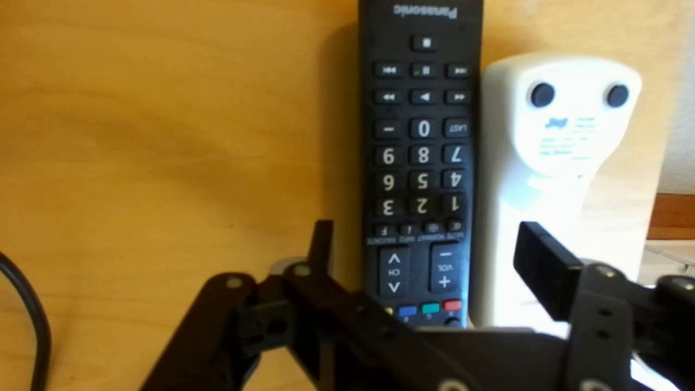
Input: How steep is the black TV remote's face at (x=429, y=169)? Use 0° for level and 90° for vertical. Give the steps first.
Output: Normal (right, down, forward): x=0.20, y=0.16, z=-0.97
Up: x=0.19, y=0.22, z=-0.96
Result: 4°
